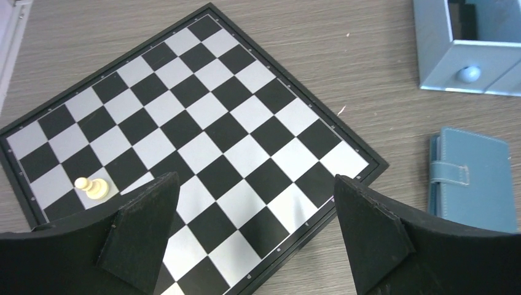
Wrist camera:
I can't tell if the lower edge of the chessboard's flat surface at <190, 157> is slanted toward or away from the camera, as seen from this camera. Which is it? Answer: Toward the camera
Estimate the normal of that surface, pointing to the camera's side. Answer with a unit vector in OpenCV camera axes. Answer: x=-0.05, y=-0.38, z=-0.92
